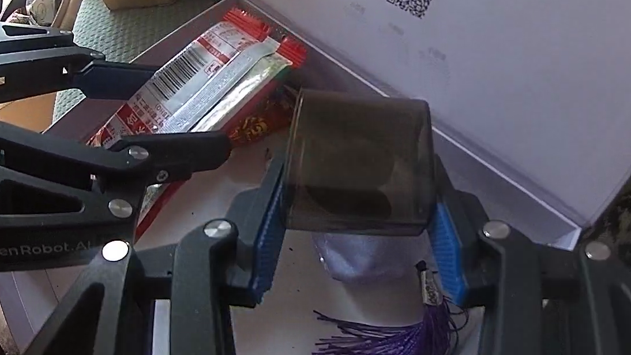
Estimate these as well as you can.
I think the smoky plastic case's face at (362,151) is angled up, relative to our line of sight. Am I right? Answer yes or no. Yes
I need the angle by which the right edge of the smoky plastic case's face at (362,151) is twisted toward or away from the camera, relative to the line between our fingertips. Away from the camera by 2°
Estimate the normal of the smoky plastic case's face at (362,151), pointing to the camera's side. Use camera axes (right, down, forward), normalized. (-0.06, -0.34, -0.94)
